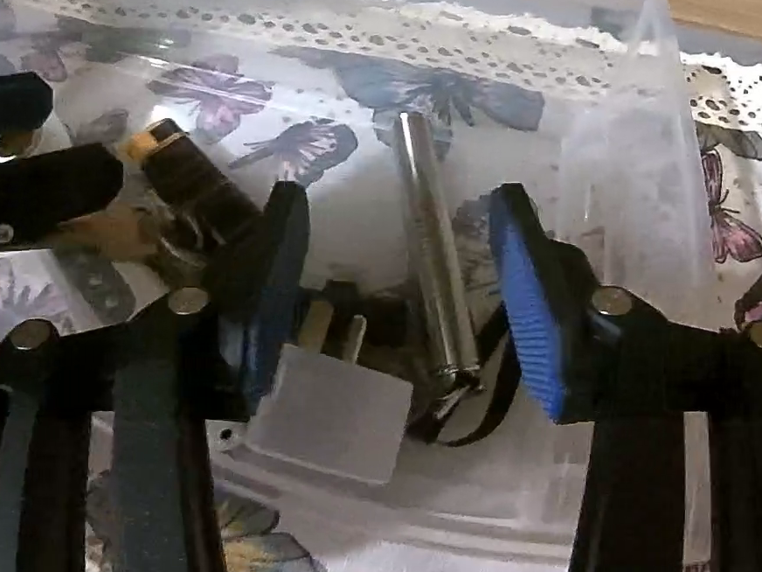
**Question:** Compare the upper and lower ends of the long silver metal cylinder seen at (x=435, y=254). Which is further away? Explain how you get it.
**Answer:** Ends: upper (x=408, y=110); lower (x=461, y=397)
Axis, lower to upper (right, down, forward): [-0.10, -0.89, 0.45]
Result: upper

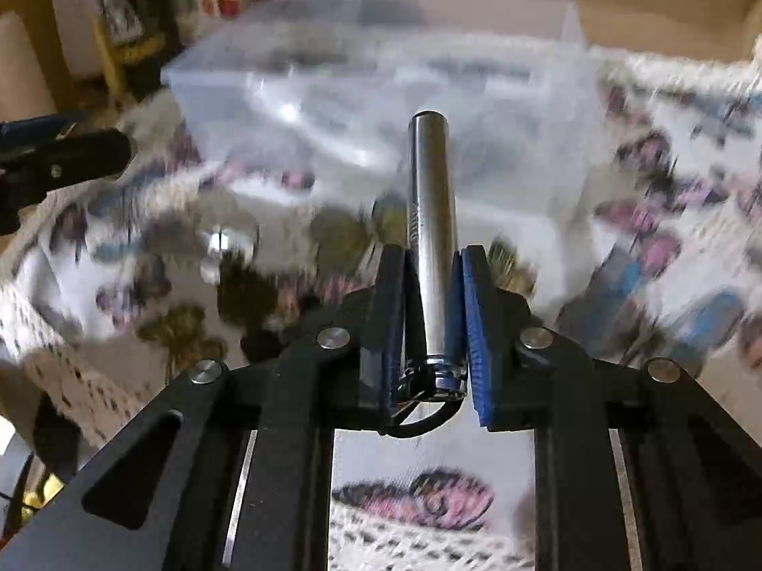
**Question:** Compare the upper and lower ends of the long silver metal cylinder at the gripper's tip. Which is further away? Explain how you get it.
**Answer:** Ends: upper (x=427, y=111); lower (x=445, y=397)
Axis, lower to upper (right, down, forward): [0.03, -0.88, 0.47]
Result: upper

